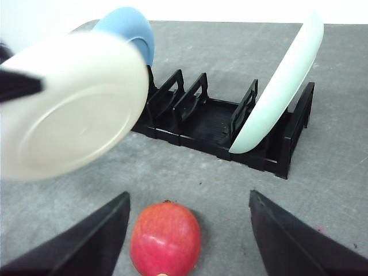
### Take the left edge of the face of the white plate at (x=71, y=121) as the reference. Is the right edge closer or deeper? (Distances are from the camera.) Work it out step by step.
Normal (right, down, forward): [0.70, 0.59, -0.40]
Result: Deeper

